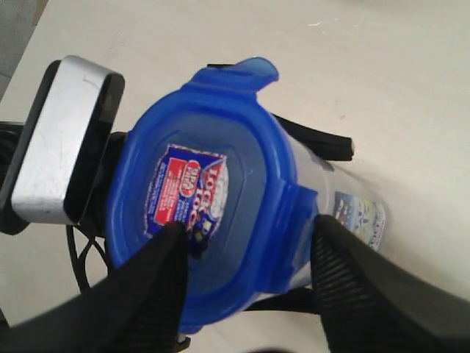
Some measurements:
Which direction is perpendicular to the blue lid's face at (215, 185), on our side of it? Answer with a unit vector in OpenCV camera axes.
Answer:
(-0.45, -0.09, -0.89)
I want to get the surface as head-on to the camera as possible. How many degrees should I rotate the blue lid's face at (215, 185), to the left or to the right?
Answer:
Turn it right by 30°.
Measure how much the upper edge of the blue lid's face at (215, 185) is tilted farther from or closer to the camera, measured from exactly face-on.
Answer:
Farther by 5°.
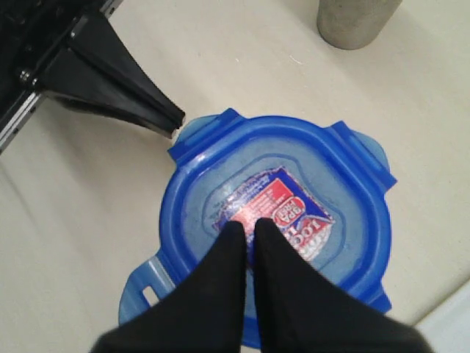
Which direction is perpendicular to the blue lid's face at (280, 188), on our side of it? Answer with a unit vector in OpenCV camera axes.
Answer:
(-0.01, -0.24, -0.97)
